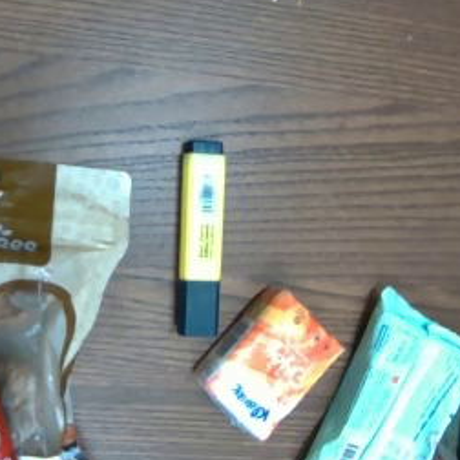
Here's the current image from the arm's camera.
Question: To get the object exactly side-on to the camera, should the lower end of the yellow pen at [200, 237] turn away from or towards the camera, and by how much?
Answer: Turn it 2° towards the camera

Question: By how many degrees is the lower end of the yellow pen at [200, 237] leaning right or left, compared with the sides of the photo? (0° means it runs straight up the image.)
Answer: 2° left

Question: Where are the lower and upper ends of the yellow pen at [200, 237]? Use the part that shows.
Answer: [196, 337] and [203, 139]

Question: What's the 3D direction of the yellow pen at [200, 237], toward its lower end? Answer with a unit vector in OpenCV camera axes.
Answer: (-0.04, 1.00, 0.02)

